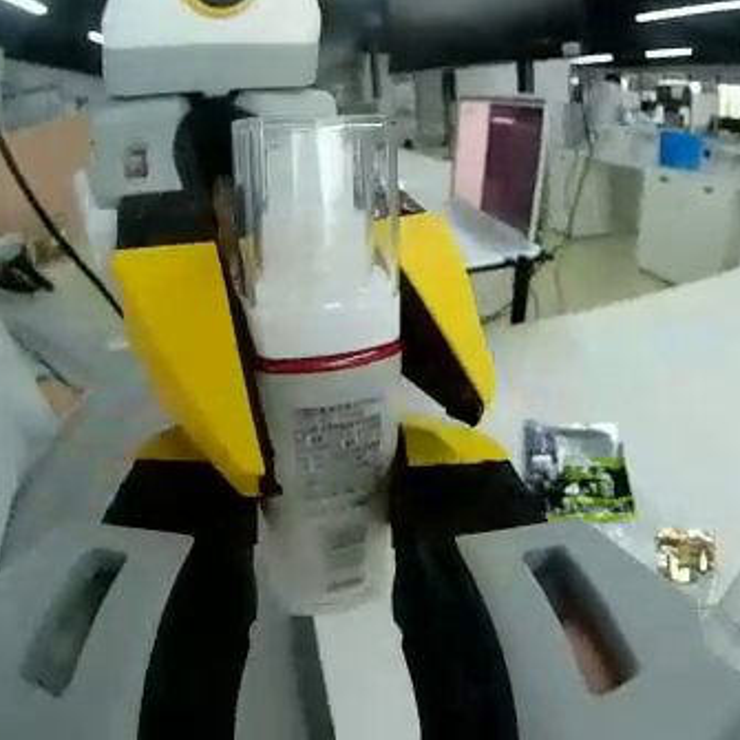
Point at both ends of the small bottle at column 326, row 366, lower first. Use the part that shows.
column 335, row 612 and column 318, row 115
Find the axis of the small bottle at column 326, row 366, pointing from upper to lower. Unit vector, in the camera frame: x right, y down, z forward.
(0.00, 0.88, 0.48)
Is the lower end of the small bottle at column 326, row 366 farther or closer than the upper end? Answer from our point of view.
Farther
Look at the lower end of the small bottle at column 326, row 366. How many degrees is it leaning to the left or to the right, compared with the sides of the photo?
2° to the right
